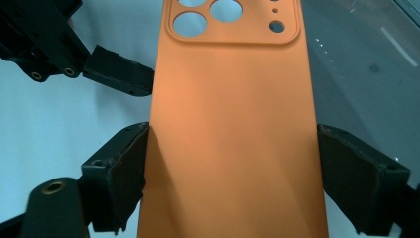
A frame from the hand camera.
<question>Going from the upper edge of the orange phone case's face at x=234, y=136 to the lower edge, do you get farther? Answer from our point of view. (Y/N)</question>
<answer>N</answer>
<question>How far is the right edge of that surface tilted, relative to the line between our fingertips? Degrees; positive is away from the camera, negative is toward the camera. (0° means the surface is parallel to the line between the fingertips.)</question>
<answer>-2</answer>
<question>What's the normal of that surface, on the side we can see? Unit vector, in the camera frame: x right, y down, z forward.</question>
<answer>[-0.03, -0.25, -0.97]</answer>
